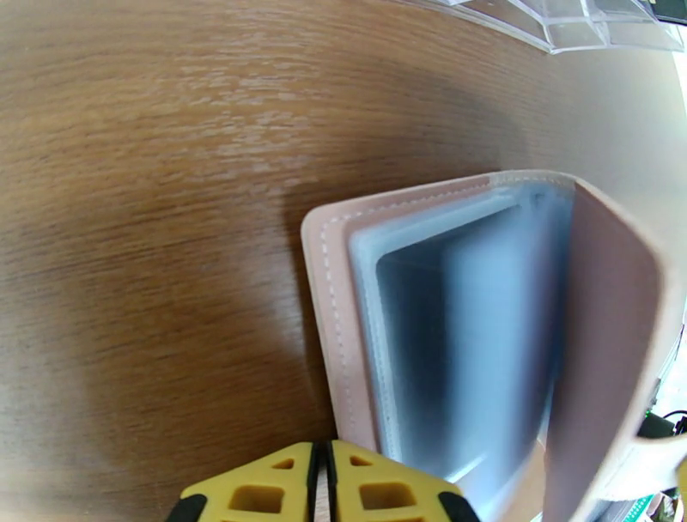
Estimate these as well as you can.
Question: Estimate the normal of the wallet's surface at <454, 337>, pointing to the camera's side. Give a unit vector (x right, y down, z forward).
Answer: (0.40, 0.17, -0.90)

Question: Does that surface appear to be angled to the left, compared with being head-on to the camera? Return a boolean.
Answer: false

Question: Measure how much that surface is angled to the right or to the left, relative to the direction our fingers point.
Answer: right by 21 deg

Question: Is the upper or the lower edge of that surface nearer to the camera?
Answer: upper

